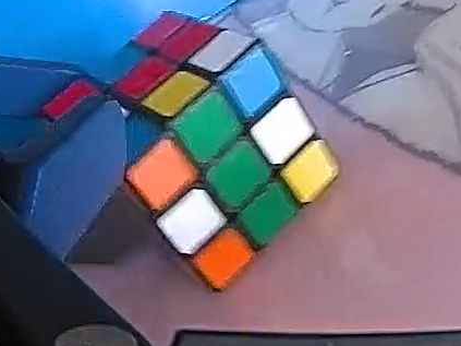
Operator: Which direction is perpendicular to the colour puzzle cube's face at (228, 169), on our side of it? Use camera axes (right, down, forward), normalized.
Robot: x=0.53, y=0.34, z=-0.78
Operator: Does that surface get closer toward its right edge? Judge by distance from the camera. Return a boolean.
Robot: false
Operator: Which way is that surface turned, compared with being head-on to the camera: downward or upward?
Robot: down
